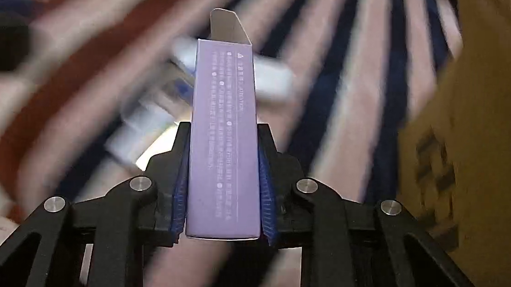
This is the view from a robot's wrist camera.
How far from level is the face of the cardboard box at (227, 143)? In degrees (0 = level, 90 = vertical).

8 deg

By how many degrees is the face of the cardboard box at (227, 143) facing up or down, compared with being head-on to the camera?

22 deg up

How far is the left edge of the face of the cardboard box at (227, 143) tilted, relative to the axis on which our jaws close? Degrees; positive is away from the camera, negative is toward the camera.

-5

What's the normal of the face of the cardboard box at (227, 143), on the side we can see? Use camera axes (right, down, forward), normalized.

[0.21, -0.37, -0.91]

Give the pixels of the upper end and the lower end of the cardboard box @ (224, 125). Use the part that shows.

(223, 8) and (224, 239)

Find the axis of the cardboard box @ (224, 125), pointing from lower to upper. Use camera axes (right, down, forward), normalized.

[-0.06, -0.91, 0.40]

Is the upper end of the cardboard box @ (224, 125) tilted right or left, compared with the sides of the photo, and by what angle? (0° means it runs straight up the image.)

0 deg

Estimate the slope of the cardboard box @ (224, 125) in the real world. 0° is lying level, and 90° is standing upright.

4 deg

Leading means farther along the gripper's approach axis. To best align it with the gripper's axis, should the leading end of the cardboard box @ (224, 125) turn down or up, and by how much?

Turn it 34 deg down

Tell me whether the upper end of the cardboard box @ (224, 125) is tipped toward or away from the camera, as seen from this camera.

Away

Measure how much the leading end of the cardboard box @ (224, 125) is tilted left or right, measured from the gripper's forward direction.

1 deg right

